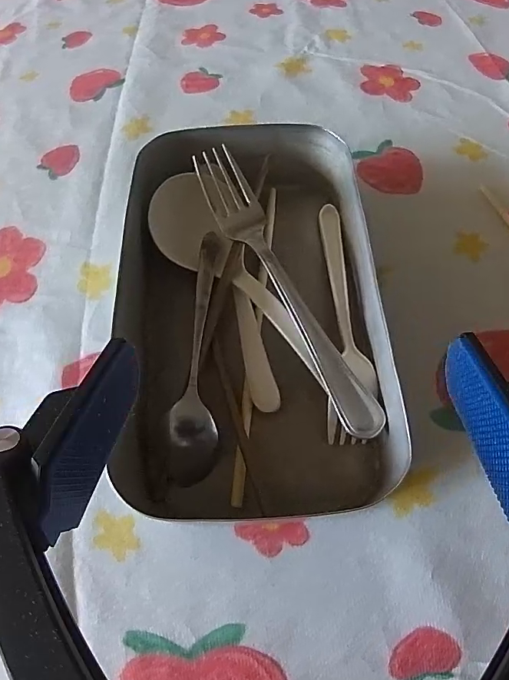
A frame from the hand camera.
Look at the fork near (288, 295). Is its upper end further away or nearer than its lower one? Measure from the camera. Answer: further away
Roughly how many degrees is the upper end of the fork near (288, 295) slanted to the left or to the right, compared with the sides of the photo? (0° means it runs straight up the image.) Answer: 31° to the left
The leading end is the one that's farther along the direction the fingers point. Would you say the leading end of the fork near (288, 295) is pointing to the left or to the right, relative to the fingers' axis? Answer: to the left
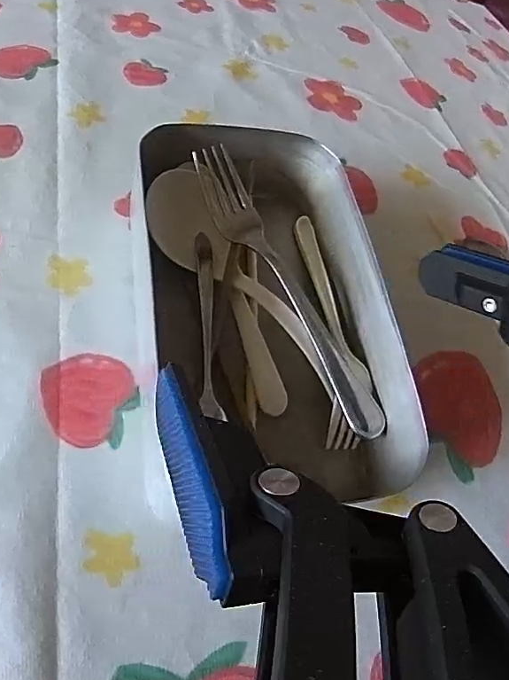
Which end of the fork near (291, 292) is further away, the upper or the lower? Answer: the upper end
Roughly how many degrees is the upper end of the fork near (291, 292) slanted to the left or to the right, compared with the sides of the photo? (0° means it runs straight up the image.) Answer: 33° to the left
